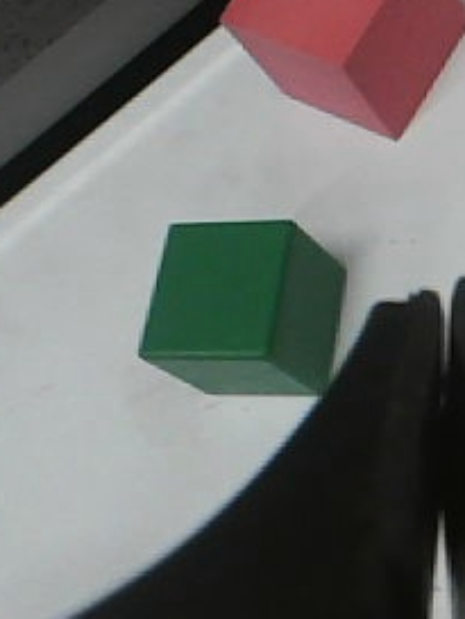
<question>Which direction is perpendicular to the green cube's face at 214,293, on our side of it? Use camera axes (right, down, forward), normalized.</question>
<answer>[-0.49, -0.30, -0.82]</answer>
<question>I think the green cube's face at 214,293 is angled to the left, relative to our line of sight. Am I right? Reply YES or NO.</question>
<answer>YES</answer>
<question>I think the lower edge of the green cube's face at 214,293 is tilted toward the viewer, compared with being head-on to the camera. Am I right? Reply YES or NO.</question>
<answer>YES</answer>
